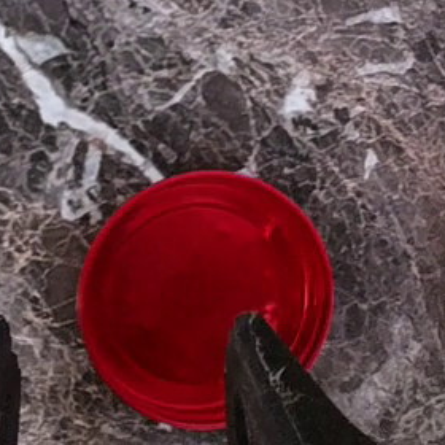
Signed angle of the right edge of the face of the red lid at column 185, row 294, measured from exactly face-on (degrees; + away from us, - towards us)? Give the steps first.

Normal (right, down, forward): x=0.29, y=0.07, z=-0.95
Result: 13

